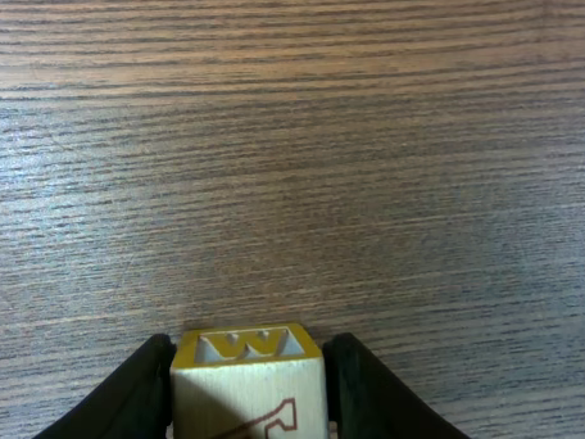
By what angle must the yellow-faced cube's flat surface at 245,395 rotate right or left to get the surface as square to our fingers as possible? turn it left by 3 degrees
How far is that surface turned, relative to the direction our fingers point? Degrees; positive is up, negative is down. 33
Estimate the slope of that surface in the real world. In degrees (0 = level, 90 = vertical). 4 degrees
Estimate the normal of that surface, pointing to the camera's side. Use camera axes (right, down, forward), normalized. x=0.13, y=-0.09, z=-0.99
